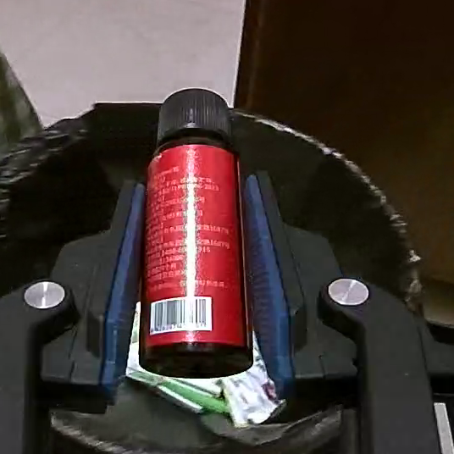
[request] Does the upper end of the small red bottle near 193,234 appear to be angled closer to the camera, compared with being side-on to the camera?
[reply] No
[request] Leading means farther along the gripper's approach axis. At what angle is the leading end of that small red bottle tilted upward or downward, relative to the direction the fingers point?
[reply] Upward by 27°
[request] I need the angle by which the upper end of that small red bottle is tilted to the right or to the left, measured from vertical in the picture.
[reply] 0°
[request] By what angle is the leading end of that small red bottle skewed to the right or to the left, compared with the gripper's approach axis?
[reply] 0°
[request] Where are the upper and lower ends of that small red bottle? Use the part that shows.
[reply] 193,89 and 192,378
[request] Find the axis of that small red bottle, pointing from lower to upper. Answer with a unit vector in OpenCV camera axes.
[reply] x=-0.04, y=-0.86, z=0.50
